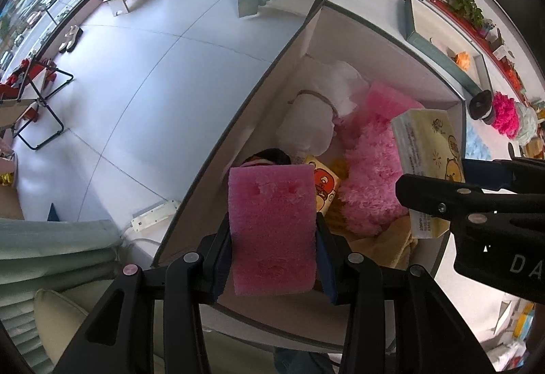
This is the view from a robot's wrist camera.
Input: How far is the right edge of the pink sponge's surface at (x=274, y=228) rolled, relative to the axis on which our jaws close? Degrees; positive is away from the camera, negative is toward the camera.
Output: 5
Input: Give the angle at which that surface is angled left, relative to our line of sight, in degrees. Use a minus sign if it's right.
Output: -6
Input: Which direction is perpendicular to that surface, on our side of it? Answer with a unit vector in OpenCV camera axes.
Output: [0.10, 0.01, -1.00]
